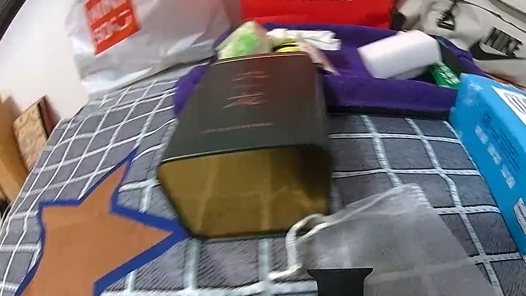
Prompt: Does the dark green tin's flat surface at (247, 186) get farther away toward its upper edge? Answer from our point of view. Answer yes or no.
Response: No.

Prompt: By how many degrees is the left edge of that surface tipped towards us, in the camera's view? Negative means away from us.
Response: -6

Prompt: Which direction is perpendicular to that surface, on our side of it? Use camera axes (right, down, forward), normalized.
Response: (-0.05, 0.63, -0.77)

